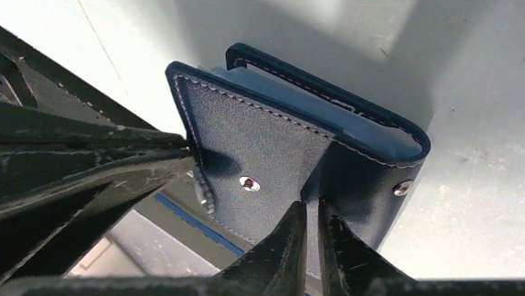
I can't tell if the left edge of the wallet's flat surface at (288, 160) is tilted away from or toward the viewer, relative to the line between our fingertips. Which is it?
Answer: away
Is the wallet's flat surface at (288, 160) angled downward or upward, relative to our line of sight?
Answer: down
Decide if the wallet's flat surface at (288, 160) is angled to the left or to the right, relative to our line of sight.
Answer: left
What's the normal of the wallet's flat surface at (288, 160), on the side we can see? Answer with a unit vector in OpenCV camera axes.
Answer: (-0.49, 0.68, -0.55)
